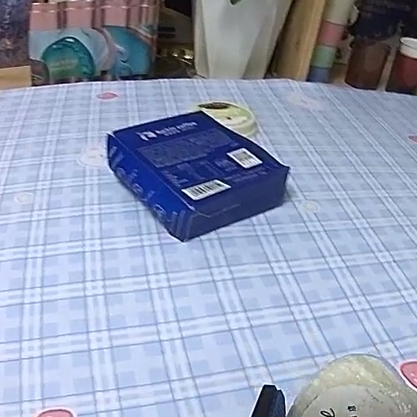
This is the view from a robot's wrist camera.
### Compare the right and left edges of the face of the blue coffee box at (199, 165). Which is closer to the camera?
The left edge.

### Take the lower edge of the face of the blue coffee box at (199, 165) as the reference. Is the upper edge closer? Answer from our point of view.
No.

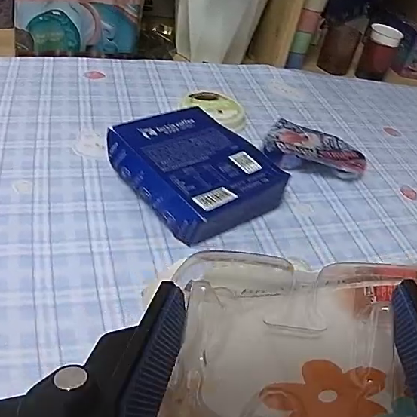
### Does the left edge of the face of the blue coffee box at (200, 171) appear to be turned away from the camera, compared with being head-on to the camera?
No.

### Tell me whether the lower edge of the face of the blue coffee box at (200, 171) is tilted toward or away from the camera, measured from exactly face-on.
Toward.

